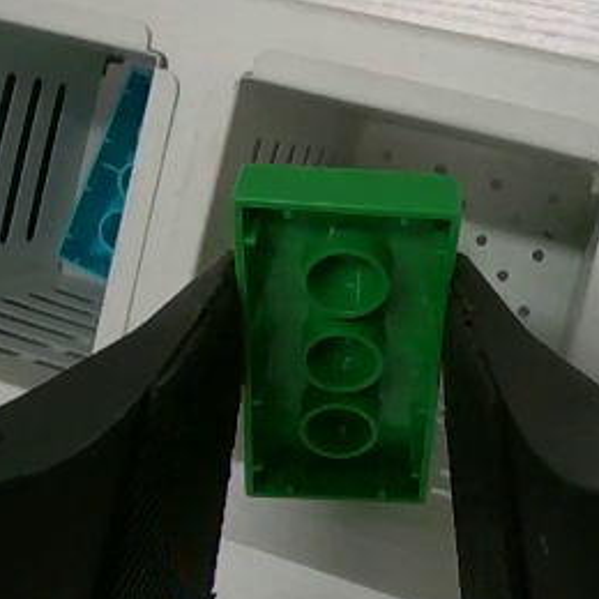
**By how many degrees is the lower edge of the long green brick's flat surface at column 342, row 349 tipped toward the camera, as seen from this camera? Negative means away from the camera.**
-40

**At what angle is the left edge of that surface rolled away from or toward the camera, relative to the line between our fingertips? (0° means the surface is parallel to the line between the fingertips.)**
0°

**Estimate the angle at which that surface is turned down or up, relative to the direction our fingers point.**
21° up

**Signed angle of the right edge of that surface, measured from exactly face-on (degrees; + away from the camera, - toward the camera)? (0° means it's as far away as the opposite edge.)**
-3

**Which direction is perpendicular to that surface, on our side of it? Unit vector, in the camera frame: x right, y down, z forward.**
[-0.08, 0.61, -0.79]

